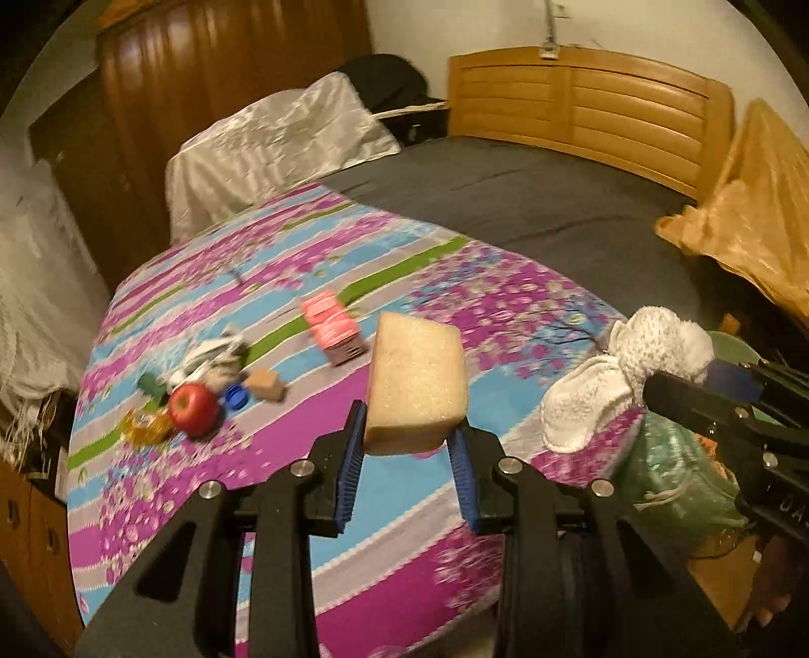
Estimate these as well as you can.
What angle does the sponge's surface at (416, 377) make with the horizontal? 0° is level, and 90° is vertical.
20 degrees
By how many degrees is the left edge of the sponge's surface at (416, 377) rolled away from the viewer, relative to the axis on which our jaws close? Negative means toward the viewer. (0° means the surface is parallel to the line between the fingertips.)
-6
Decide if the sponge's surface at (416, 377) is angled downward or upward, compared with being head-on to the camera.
Upward
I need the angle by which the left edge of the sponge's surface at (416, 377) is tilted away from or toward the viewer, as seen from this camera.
9 degrees toward the viewer
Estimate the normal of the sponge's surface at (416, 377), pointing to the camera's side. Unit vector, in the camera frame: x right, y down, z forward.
x=0.12, y=-0.55, z=-0.83
